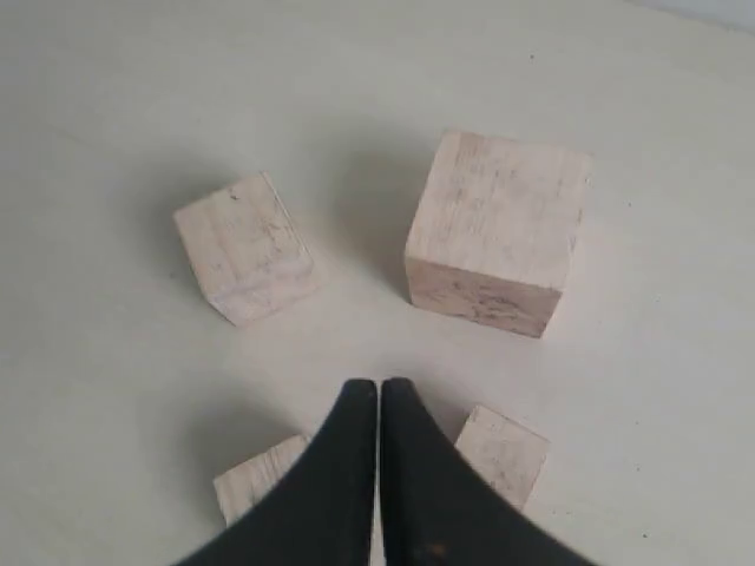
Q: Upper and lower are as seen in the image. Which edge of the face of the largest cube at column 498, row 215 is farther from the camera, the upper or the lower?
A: The upper edge
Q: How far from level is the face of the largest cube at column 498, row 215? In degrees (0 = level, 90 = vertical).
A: 2 degrees
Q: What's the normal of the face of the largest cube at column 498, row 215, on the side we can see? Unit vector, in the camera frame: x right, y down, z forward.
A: (-0.17, -0.35, -0.92)
